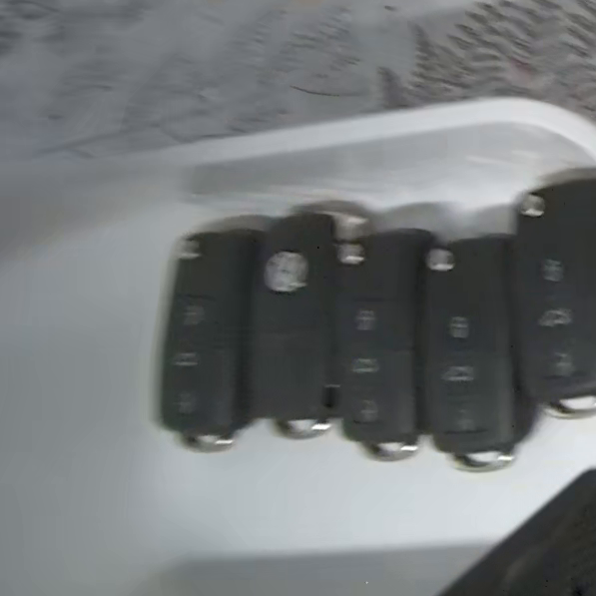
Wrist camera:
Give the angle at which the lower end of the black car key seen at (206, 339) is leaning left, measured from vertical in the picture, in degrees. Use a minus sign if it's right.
5
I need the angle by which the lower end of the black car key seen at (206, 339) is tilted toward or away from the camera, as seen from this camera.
Away by 4 degrees
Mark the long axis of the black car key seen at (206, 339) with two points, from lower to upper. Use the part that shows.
(196, 454) and (216, 229)
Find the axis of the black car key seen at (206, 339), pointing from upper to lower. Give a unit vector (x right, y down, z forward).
[0.01, 1.00, 0.05]
